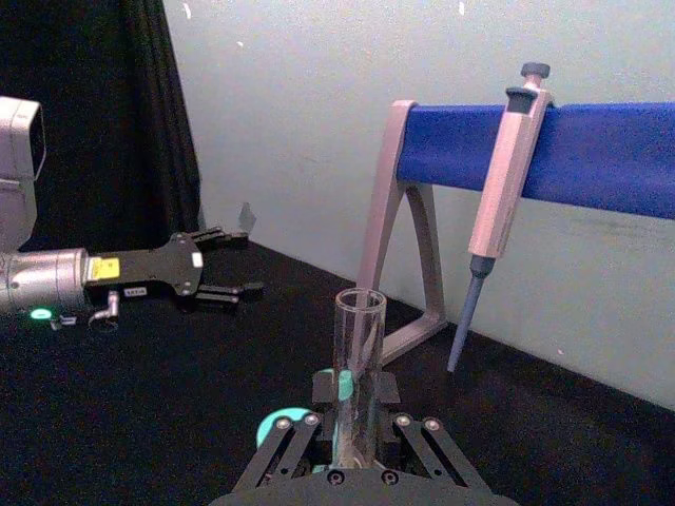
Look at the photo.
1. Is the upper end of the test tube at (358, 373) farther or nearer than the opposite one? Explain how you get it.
Ends: upper (361, 288); lower (354, 468)
Axis, lower to upper (right, down, forward): [0.02, -0.98, -0.22]
Result: nearer
